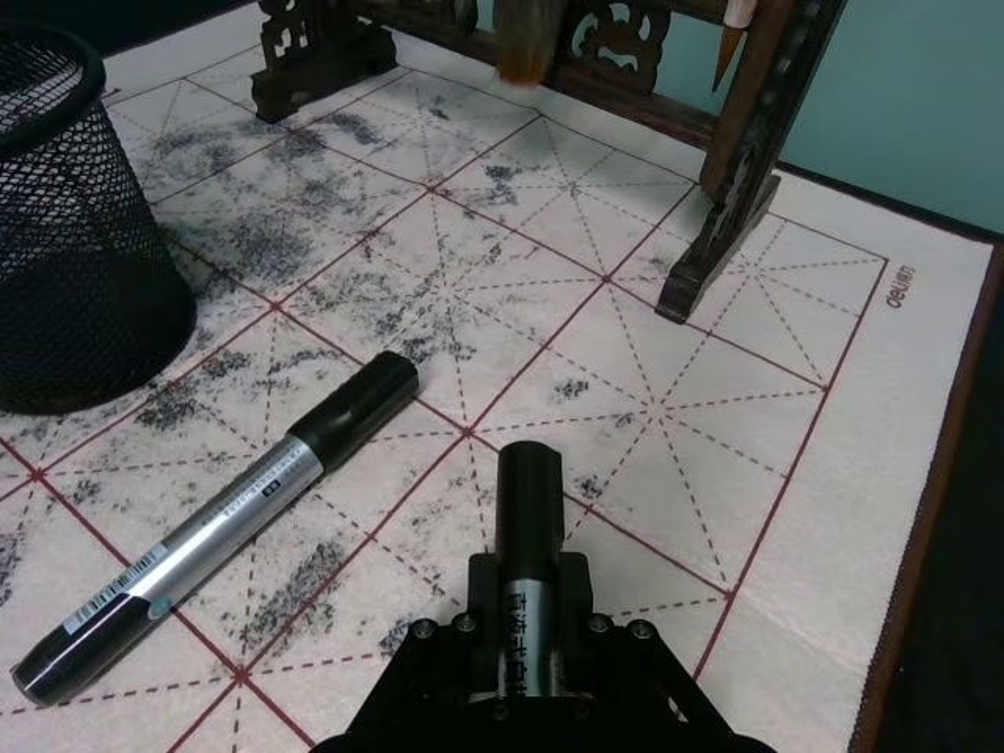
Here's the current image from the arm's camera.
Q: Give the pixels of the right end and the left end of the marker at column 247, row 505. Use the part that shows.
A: column 410, row 362 and column 27, row 697
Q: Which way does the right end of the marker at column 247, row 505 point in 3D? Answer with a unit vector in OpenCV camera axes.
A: (0.61, -0.61, 0.50)
